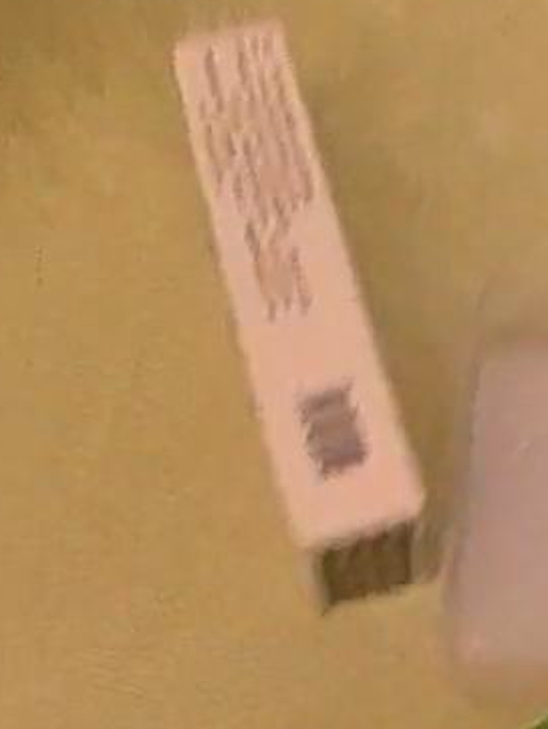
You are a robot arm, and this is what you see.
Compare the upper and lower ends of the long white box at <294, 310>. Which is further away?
the upper end
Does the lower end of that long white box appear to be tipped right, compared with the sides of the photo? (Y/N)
Y
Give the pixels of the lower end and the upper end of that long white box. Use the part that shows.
<379, 592> and <219, 26>
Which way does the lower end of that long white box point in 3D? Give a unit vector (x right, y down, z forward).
(0.26, 0.88, -0.40)
